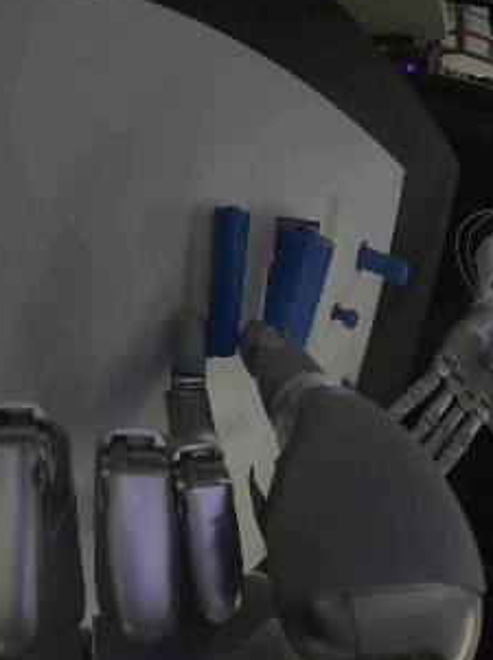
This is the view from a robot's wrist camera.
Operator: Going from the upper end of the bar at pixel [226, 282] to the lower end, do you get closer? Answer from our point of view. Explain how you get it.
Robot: Ends: lower [219, 357]; upper [234, 207]
Axis, upper to lower (right, down, forward): (-0.14, 0.93, 0.33)
Result: no
